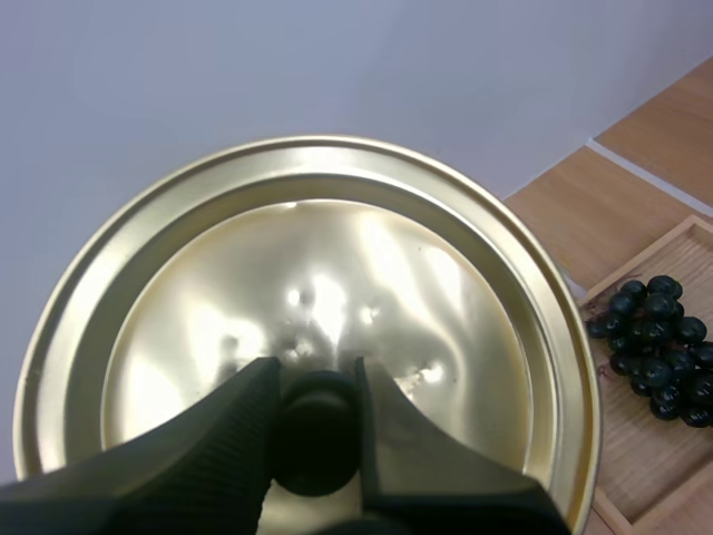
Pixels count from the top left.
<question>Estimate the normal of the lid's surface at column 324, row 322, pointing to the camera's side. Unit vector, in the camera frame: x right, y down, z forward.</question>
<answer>(0.02, -0.11, -0.99)</answer>
